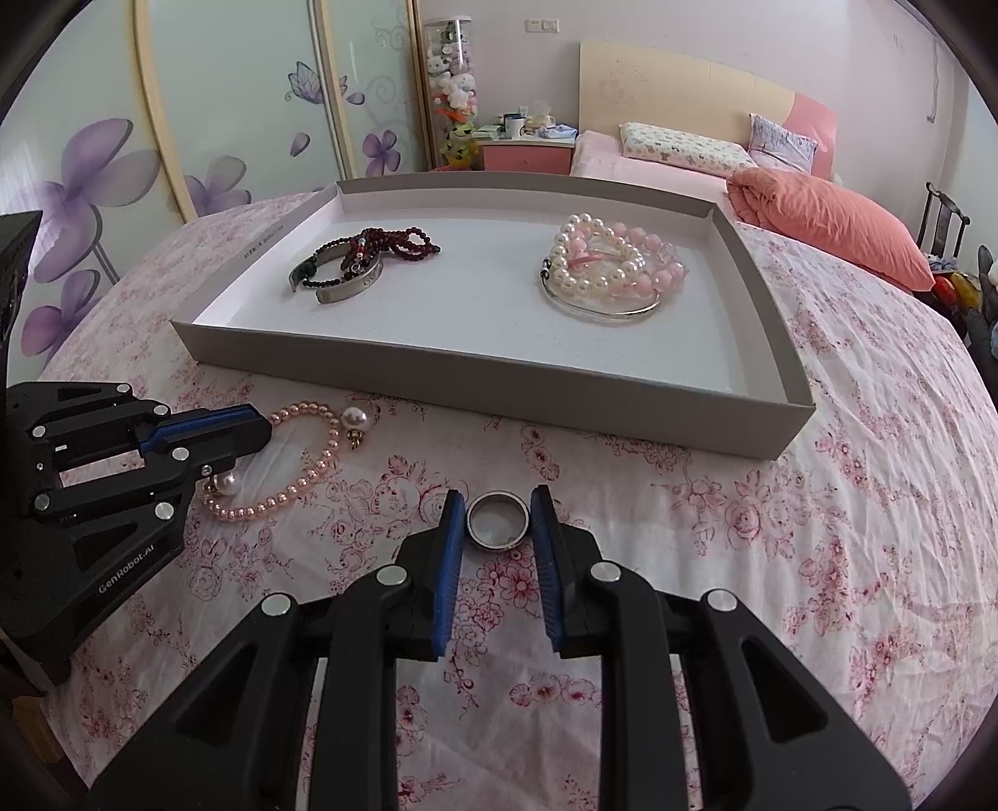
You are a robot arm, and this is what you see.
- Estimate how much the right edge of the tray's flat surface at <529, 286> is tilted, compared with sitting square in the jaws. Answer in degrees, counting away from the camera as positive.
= -4
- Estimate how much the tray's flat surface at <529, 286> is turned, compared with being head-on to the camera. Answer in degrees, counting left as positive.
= 1
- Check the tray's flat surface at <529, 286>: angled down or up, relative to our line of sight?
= Up
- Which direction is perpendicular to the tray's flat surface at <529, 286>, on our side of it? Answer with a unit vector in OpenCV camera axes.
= (-0.06, -0.60, -0.80)
